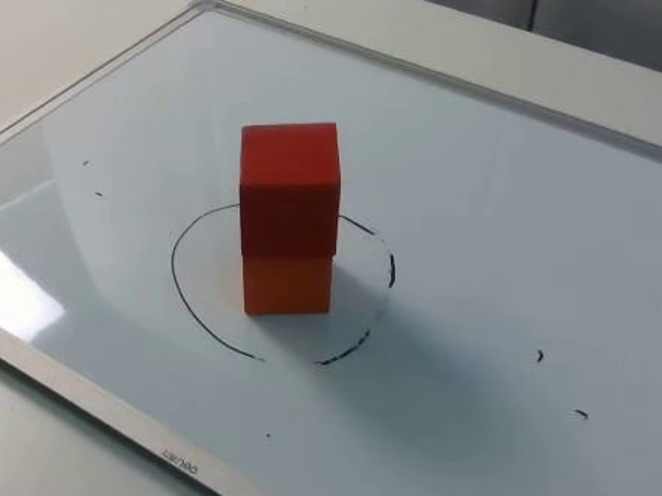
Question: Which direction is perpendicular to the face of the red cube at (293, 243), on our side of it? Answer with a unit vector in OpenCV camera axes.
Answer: x=0.01, y=0.71, z=-0.71

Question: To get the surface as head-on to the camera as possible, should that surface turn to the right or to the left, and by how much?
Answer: Turn it 2 degrees right

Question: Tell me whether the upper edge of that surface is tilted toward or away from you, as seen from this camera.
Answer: Toward

